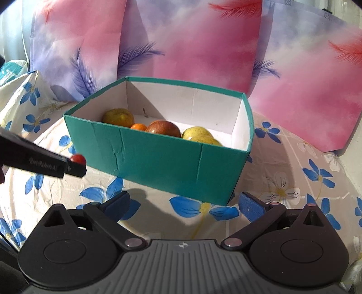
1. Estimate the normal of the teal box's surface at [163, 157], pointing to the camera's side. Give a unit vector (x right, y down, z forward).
(-0.26, 0.61, -0.75)
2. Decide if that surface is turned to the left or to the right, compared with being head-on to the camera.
To the left.
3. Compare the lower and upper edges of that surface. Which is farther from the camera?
The lower edge.
